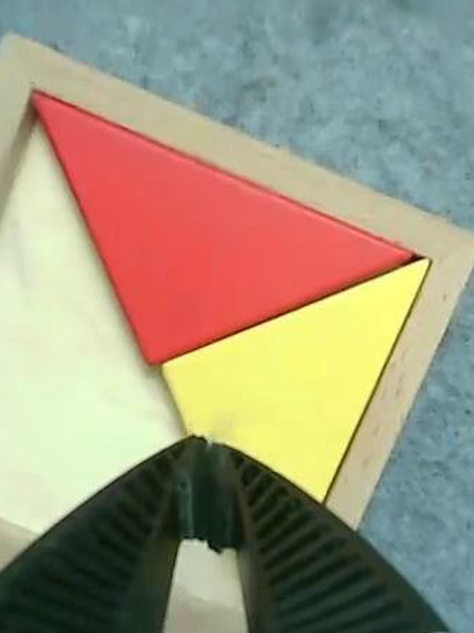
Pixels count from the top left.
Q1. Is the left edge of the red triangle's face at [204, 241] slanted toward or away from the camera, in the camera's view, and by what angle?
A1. 4° away.

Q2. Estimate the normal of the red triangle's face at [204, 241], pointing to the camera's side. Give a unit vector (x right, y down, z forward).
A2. x=-0.02, y=0.03, z=-1.00

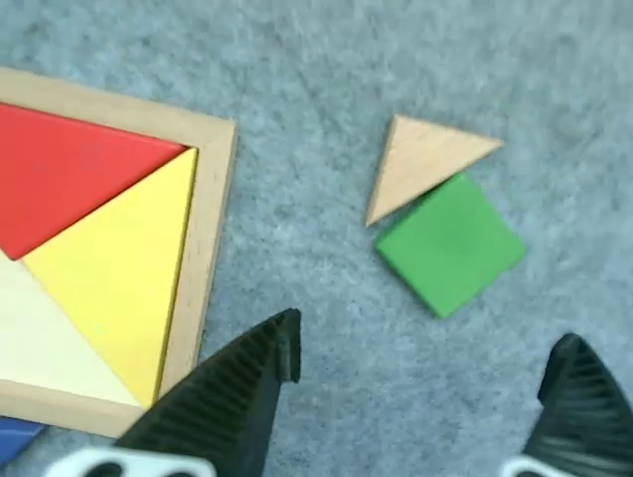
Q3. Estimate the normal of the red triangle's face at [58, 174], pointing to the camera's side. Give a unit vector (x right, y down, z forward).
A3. x=-0.02, y=0.25, z=-0.97

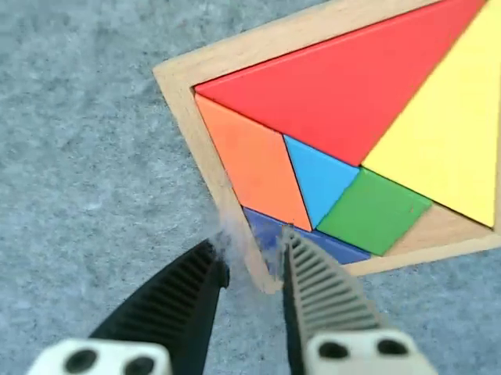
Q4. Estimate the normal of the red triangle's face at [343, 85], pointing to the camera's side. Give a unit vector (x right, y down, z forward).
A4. x=-0.05, y=0.54, z=-0.84

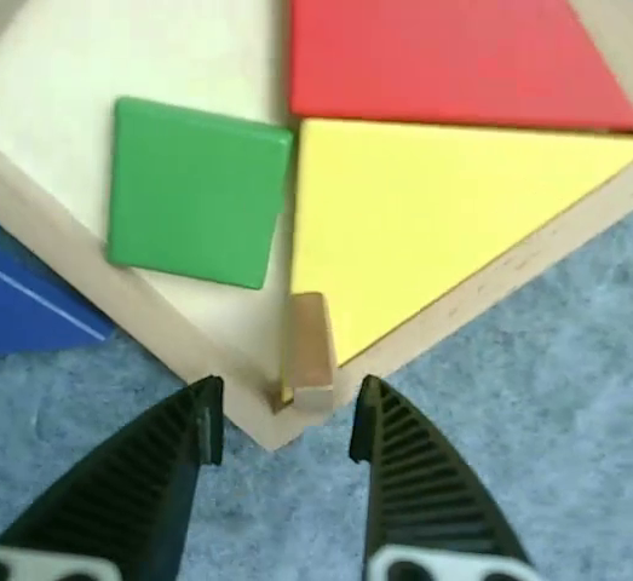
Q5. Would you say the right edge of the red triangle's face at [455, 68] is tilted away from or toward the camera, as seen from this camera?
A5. Away.

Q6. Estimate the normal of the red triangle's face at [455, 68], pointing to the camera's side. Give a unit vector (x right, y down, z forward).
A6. x=0.09, y=0.42, z=-0.90

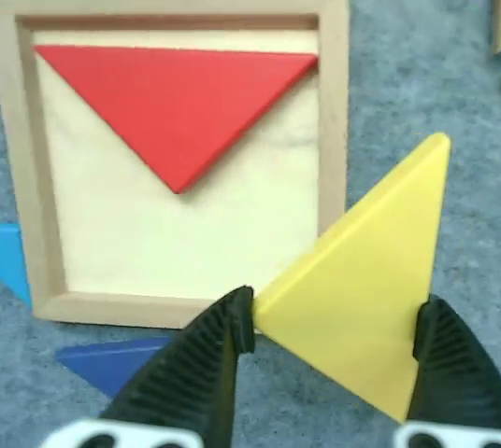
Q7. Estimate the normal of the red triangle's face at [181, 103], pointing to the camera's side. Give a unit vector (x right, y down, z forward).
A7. x=-0.23, y=0.18, z=-0.96

